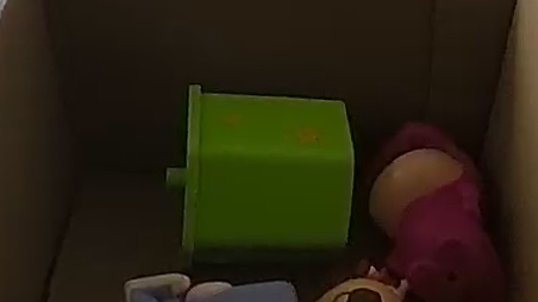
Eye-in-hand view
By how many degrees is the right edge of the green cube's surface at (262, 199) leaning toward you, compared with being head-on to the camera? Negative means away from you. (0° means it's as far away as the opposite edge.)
-7

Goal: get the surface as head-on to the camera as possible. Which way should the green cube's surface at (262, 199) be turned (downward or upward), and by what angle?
Turn it 16° up.

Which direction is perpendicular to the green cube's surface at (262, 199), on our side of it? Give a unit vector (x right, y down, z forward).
(0.12, 0.23, -0.97)

